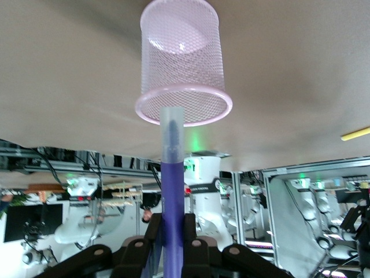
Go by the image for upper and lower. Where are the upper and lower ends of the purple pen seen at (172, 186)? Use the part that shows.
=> (171, 106) and (174, 277)
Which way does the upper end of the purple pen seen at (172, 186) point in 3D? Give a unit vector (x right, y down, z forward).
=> x=-0.01, y=-1.00, z=-0.06
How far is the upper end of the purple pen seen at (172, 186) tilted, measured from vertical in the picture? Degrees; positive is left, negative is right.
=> 1
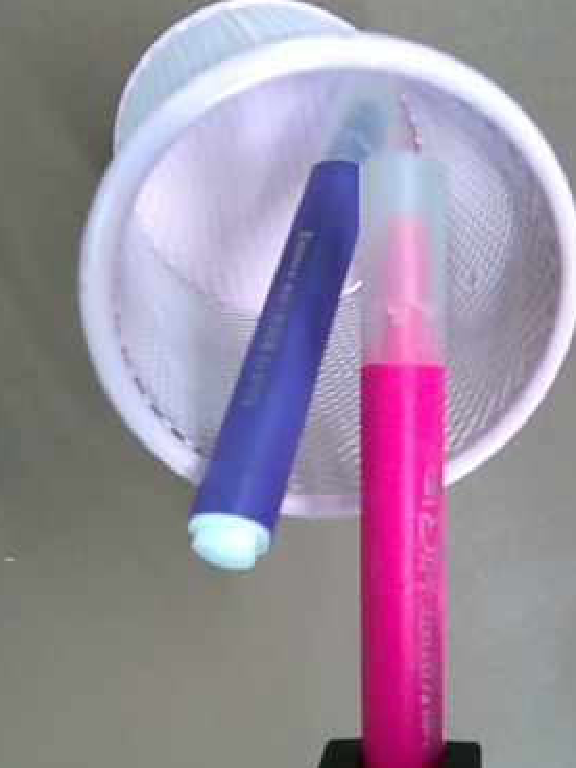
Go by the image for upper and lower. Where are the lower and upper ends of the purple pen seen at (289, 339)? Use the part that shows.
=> (221, 567) and (362, 96)
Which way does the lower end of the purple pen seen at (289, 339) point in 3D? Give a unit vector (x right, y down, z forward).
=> x=-0.24, y=0.79, z=-0.57
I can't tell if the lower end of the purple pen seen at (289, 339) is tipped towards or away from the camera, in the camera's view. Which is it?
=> Towards the camera.
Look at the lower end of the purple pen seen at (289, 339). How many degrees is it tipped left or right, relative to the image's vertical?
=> Left by 17 degrees.
